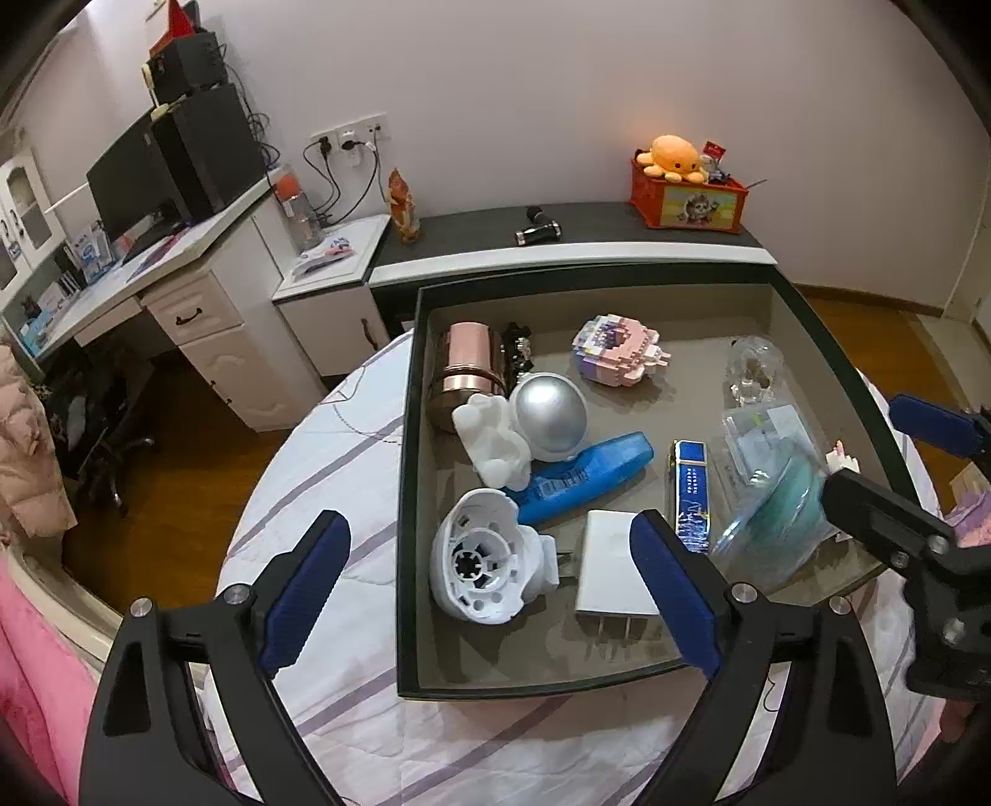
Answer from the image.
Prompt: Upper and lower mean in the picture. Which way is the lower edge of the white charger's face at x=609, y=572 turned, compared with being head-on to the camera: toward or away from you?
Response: toward

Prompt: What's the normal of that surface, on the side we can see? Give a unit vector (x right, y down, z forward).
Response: x=-0.11, y=-0.59, z=-0.80

